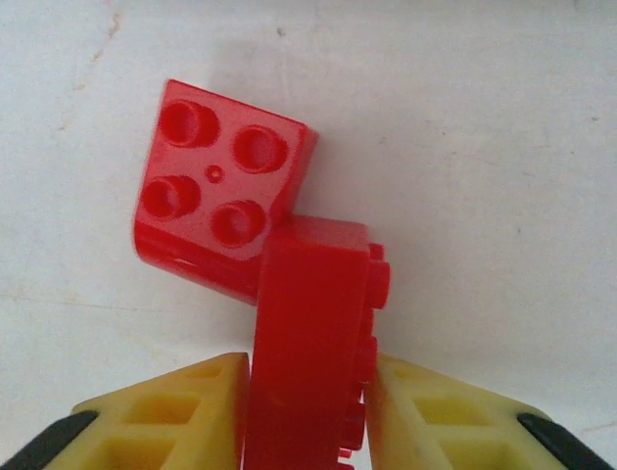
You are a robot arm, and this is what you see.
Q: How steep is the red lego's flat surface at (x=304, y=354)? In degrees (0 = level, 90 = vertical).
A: 6 deg
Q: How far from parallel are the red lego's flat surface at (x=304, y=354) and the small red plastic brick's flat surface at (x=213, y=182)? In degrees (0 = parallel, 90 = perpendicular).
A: 6 deg
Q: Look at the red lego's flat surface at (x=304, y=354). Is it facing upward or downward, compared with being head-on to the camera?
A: Down
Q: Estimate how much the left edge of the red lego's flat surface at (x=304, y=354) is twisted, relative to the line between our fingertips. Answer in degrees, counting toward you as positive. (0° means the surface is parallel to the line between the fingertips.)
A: -3
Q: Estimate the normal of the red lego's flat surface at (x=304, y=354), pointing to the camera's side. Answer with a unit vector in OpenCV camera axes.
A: [-0.05, 0.17, -0.98]
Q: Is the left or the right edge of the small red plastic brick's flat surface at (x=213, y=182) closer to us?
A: Right
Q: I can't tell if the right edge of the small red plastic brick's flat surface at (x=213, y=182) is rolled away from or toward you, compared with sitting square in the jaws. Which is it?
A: Toward
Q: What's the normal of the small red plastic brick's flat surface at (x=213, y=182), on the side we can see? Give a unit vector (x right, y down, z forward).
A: [-0.16, 0.16, -0.98]
